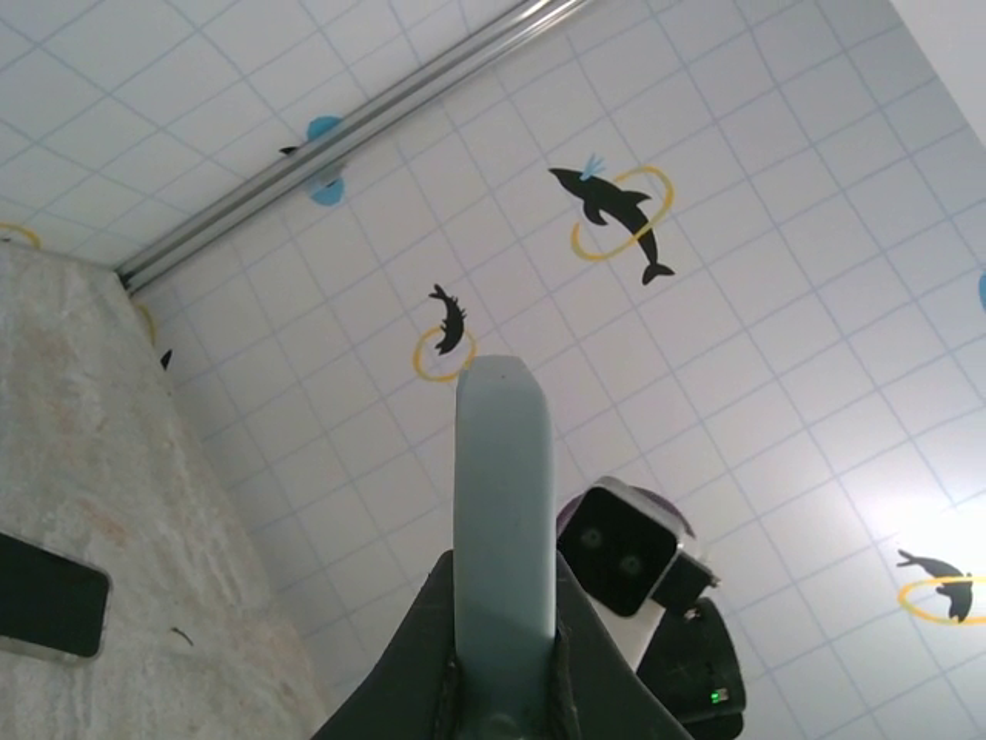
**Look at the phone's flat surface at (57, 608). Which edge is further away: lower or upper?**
upper

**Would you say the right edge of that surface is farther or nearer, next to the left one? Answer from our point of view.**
farther

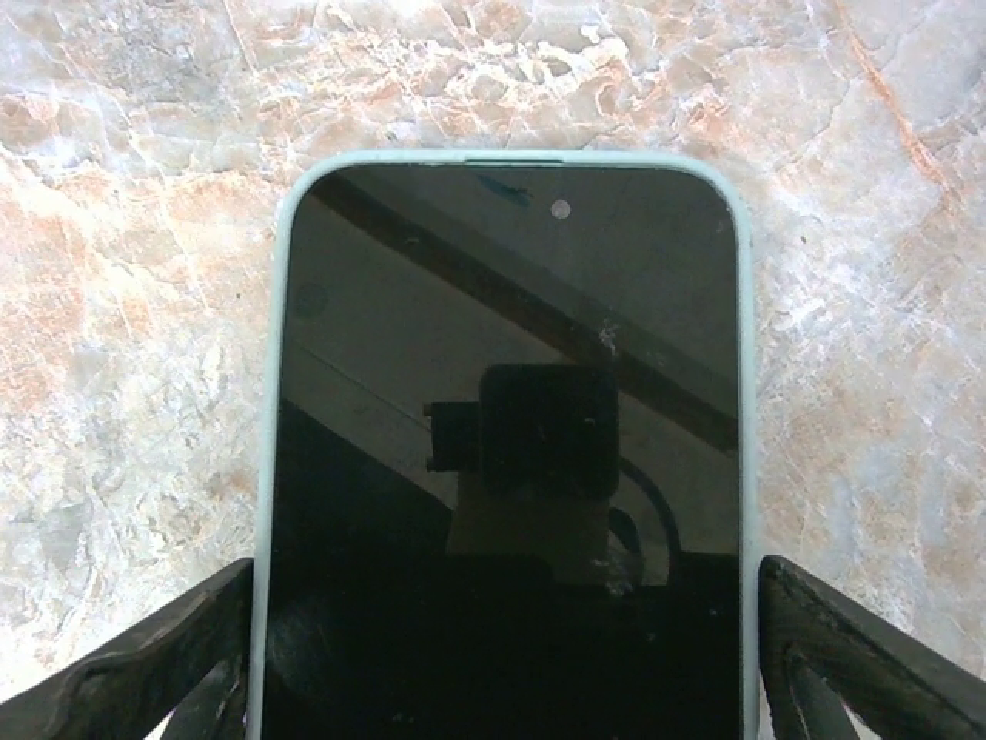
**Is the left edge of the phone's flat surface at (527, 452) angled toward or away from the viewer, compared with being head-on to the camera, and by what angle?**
3 deg toward

